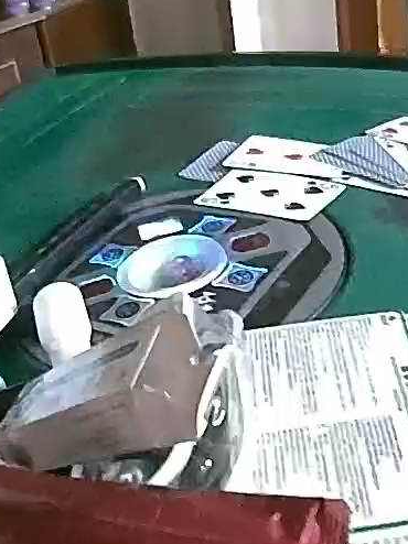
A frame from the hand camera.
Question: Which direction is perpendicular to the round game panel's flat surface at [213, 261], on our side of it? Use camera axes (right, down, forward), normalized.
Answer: (-0.17, -0.83, -0.54)

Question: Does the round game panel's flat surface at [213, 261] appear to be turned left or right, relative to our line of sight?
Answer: left

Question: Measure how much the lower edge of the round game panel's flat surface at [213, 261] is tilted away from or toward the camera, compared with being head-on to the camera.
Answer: toward by 58 degrees

